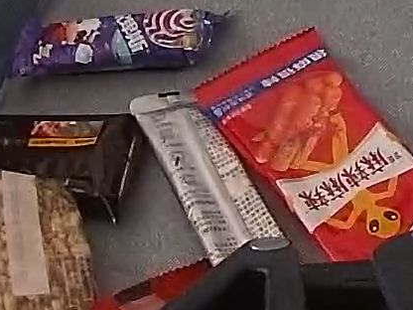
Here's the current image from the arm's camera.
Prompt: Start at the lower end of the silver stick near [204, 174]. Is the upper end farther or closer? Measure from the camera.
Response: Farther.

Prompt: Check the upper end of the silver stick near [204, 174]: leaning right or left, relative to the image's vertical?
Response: Left.

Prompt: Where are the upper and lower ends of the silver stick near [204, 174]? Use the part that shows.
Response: [154, 85] and [260, 259]

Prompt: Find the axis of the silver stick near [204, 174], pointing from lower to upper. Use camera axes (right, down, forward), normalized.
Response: (-0.42, -0.63, 0.66)

